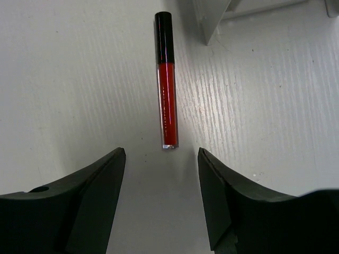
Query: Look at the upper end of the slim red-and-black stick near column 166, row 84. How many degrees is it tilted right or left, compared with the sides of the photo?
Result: Left by 3 degrees.
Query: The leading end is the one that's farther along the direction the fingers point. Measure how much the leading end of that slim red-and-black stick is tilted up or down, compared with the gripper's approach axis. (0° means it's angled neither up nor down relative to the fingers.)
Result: Up by 44 degrees.
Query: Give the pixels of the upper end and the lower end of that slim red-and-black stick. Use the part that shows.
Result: column 162, row 11 and column 170, row 149
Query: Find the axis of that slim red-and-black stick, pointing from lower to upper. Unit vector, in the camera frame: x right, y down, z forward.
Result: [-0.06, -1.00, -0.06]
